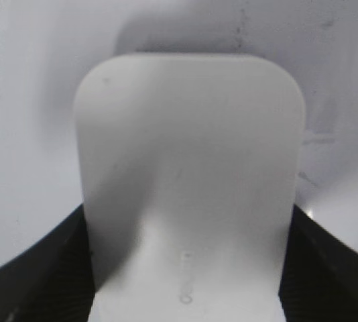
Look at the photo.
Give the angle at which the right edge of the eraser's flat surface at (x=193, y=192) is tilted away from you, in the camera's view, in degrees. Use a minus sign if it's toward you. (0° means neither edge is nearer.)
-1
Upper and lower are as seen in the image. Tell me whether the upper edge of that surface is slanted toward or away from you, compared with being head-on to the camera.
toward
